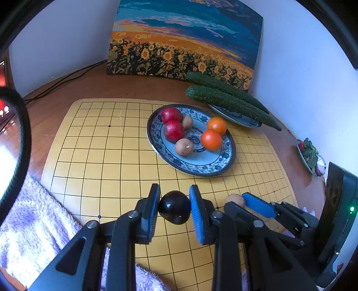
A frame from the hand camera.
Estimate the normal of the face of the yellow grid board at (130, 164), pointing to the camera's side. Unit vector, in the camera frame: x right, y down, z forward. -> (0.28, -0.62, -0.73)
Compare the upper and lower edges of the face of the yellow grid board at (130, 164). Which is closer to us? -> Lower
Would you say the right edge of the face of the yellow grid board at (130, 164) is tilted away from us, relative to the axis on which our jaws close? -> Yes
